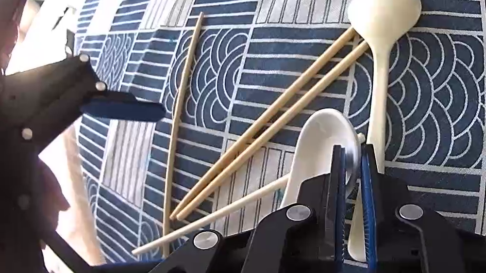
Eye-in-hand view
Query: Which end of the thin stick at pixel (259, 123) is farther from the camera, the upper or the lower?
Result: the lower end
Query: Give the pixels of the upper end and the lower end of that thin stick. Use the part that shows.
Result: (354, 29) and (170, 218)
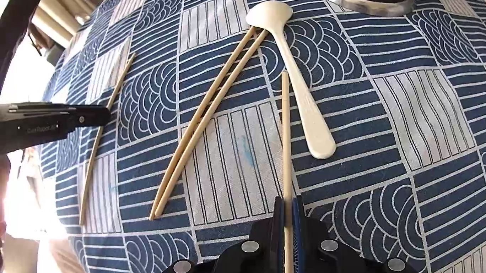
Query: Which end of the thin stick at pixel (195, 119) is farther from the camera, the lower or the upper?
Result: the upper end
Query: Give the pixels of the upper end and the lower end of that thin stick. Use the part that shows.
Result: (254, 27) and (149, 219)
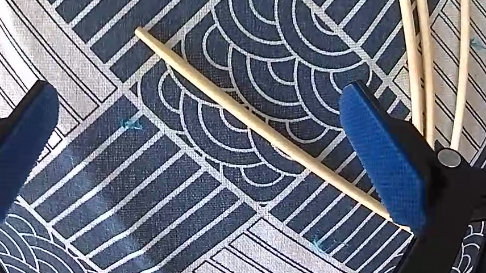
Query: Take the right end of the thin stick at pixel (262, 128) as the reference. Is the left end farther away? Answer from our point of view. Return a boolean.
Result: false
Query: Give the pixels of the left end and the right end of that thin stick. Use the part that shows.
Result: (136, 28) and (392, 217)
